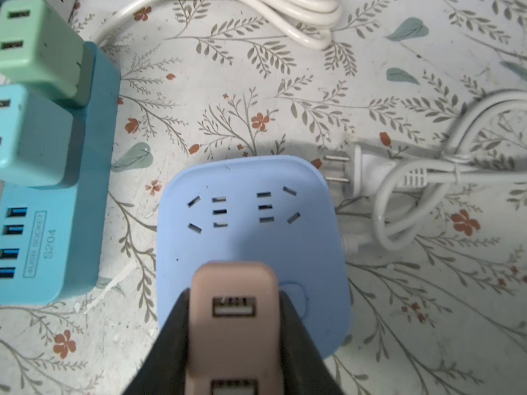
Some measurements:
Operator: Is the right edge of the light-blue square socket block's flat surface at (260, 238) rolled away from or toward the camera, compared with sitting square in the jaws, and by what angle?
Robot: Toward by 6 degrees
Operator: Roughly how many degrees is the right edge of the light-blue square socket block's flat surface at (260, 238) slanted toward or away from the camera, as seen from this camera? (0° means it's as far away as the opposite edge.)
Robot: 0 degrees
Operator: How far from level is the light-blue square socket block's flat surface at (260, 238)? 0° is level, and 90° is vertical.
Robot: 1 degree
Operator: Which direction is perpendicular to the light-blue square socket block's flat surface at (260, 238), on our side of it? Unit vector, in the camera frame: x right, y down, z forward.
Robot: x=0.01, y=-0.16, z=-0.99
